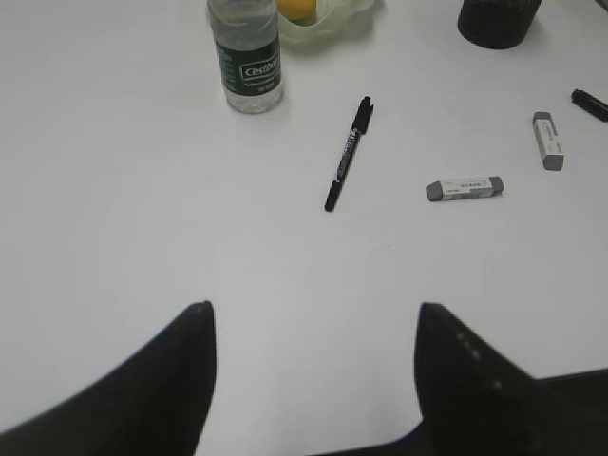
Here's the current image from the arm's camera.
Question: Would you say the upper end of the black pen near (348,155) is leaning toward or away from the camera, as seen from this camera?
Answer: away

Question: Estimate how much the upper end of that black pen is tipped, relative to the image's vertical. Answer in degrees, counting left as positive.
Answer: -20

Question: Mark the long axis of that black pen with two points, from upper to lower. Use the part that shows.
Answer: (369,97) and (327,211)

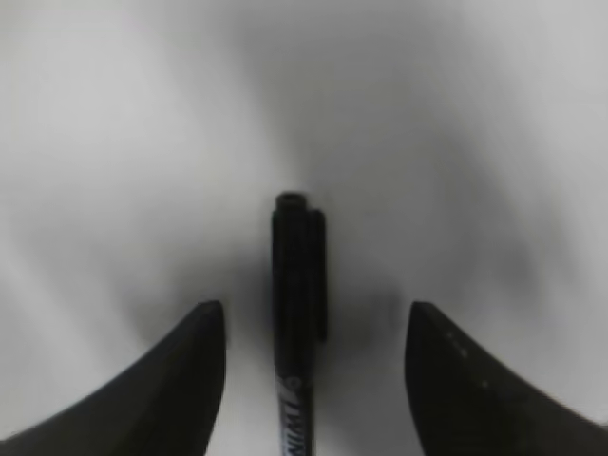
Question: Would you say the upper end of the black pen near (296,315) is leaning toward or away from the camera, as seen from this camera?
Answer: toward

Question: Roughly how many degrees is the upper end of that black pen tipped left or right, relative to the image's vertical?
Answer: right by 1 degree

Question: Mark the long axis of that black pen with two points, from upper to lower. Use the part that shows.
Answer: (299,193) and (293,455)

